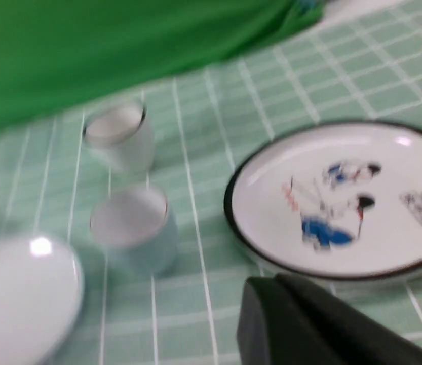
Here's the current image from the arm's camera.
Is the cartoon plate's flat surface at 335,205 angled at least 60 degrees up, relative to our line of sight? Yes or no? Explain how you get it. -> Normal (right, down, forward): x=-0.24, y=-0.67, z=-0.70
Result: no
